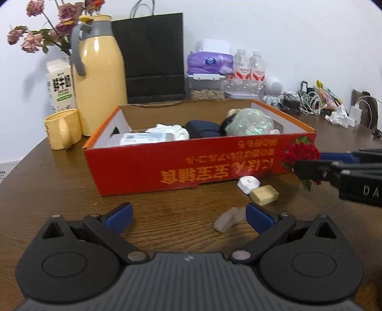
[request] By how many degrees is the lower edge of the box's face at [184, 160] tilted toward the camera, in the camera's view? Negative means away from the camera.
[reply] -33
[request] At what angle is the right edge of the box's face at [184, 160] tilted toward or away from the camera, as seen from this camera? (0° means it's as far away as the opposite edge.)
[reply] 11 degrees away from the camera.
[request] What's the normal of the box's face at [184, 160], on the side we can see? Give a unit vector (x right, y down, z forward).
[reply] [0.18, 0.52, -0.84]
